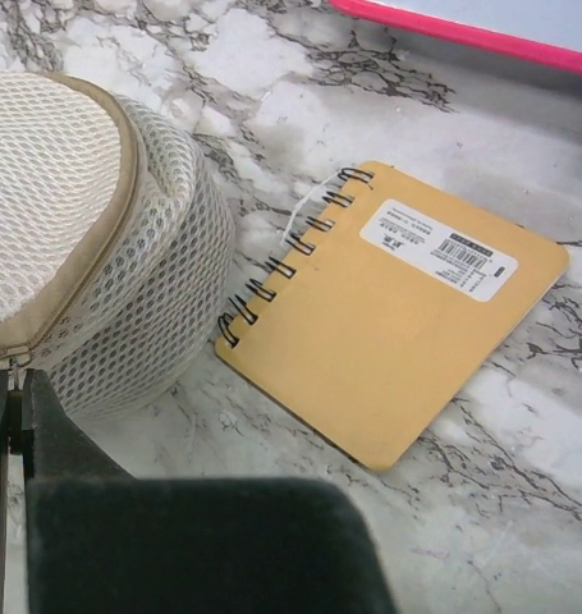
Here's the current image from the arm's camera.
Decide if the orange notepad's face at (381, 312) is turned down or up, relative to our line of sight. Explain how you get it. Normal (right, down, forward): x=-0.06, y=-0.25, z=-0.97
Result: up
